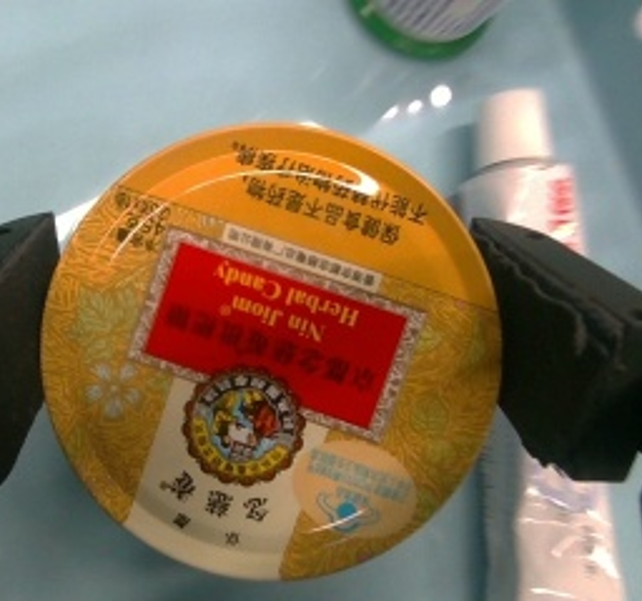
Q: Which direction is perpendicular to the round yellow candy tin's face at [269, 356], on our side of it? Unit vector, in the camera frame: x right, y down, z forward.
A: (0.17, 0.02, -0.99)
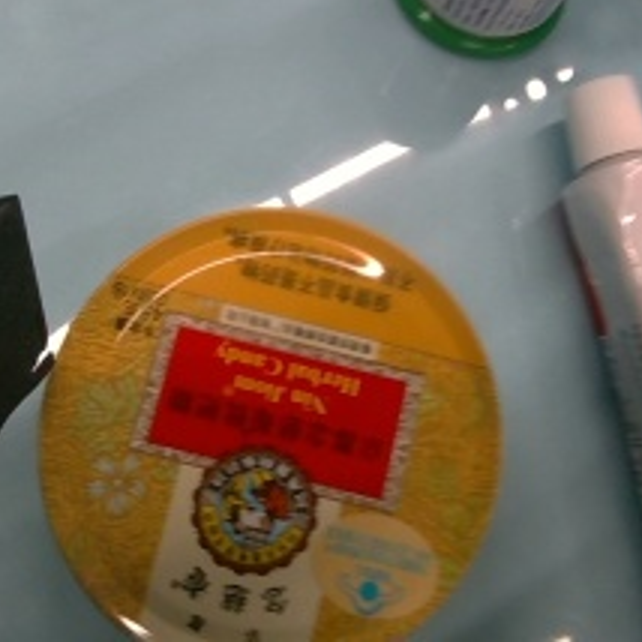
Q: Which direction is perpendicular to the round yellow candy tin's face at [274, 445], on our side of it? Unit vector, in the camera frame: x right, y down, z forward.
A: (0.10, -0.11, -0.99)
